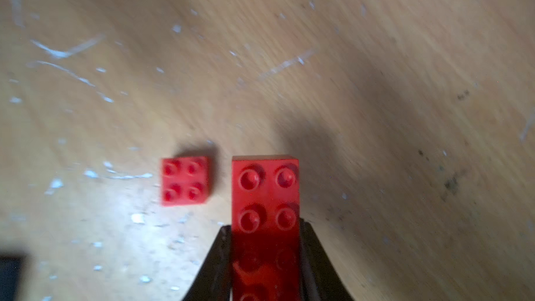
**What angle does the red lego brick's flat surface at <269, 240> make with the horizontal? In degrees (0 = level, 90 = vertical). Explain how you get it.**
Normal (right, down, forward): x=0.10, y=0.00, z=-0.99
Up: x=0.12, y=-0.02, z=-0.99
Result: 2°

